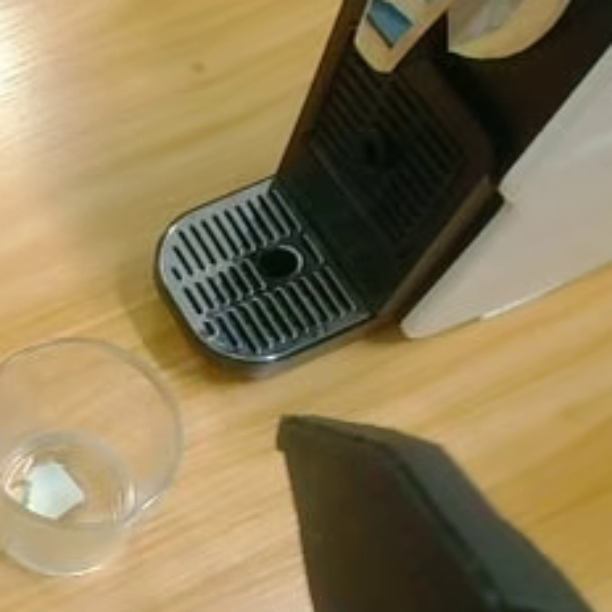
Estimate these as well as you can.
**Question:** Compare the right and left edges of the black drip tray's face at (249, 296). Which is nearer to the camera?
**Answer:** Left.

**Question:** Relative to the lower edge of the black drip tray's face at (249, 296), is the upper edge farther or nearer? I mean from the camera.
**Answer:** Farther.

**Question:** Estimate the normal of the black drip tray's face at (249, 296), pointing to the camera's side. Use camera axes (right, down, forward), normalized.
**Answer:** (0.31, -0.51, -0.80)

